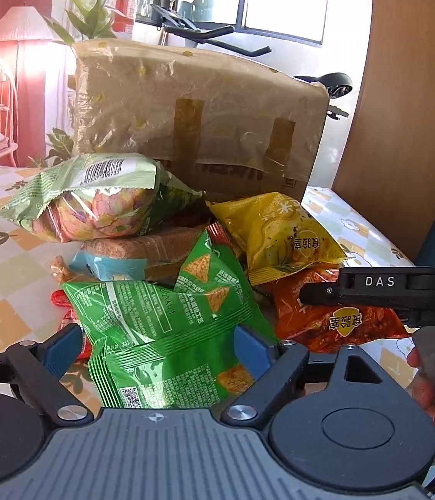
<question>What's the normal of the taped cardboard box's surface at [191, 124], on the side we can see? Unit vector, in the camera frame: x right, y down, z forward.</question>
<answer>x=0.15, y=0.58, z=-0.80</answer>
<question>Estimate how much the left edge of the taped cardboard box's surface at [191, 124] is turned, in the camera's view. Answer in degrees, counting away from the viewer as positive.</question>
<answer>-5</answer>
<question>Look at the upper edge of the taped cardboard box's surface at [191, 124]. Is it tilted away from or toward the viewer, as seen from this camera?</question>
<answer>toward the viewer</answer>
